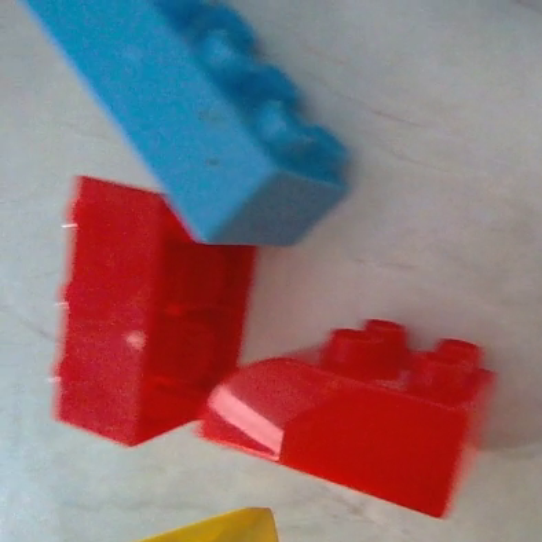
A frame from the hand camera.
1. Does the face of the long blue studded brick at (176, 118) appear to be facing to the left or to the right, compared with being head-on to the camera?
to the left
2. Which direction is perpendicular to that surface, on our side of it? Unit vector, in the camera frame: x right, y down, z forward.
(-0.48, 0.01, -0.88)
